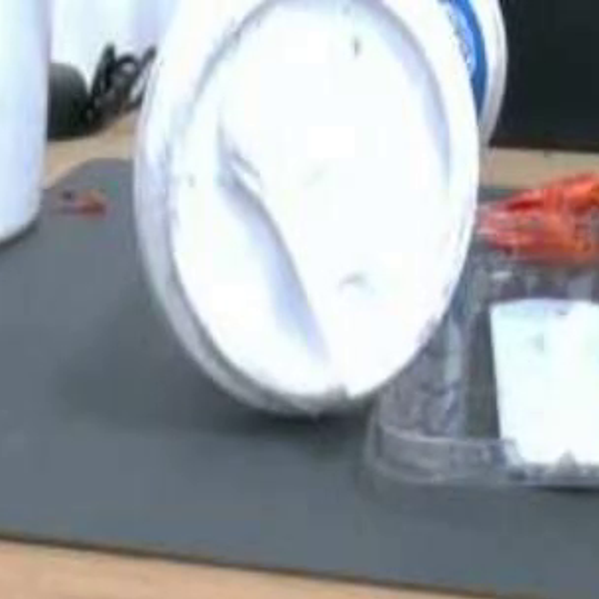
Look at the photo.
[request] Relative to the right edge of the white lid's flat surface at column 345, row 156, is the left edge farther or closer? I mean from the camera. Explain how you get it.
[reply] Normal (right, down, forward): (0.13, 0.10, -0.99)
Result: Closer
